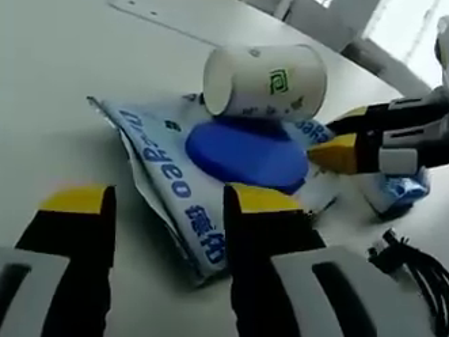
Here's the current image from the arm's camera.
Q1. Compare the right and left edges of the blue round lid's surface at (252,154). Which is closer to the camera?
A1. Left.

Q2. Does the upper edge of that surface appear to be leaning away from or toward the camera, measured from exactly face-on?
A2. Away.

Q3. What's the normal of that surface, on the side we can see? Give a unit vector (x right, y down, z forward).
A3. x=0.47, y=-0.69, z=-0.55

